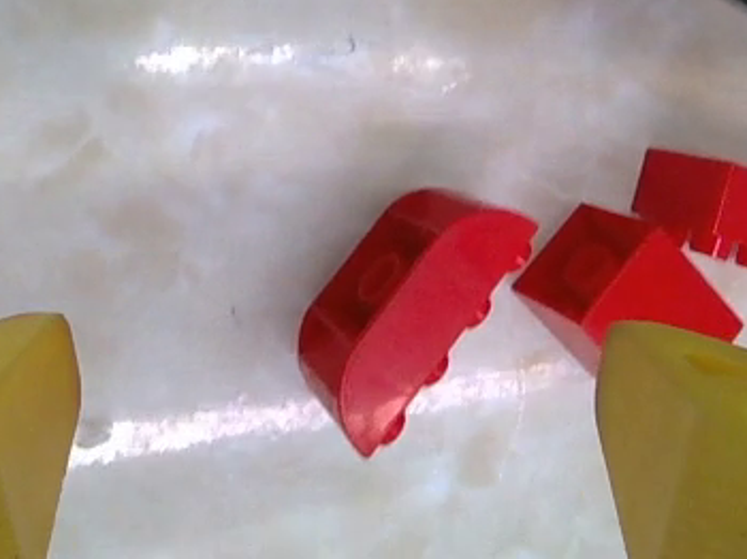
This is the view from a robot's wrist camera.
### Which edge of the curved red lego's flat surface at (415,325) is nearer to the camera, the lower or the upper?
Upper.

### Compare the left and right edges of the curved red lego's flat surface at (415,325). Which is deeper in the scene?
Right.

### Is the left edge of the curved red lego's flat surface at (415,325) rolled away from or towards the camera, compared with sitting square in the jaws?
Towards.

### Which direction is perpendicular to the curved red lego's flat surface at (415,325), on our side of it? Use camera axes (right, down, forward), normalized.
(0.35, 0.25, -0.90)

